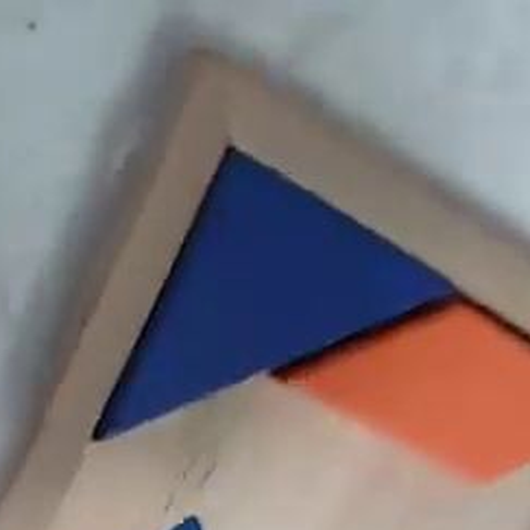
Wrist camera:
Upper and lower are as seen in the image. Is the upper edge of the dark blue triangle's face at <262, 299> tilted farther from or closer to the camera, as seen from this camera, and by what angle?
13 degrees closer to the camera
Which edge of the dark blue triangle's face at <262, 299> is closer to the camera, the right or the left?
the left edge
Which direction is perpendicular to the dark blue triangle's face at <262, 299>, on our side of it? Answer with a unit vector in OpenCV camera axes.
[0.48, 0.17, -0.86]
